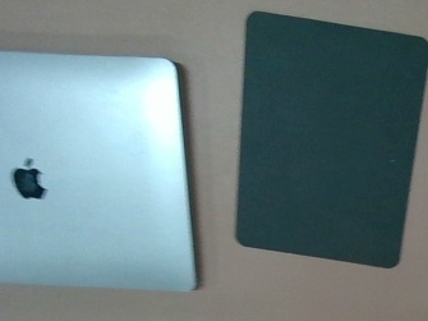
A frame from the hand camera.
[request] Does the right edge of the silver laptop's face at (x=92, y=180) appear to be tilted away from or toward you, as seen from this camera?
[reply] toward me
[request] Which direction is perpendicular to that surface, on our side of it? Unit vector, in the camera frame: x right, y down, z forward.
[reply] [-0.40, 0.04, -0.92]
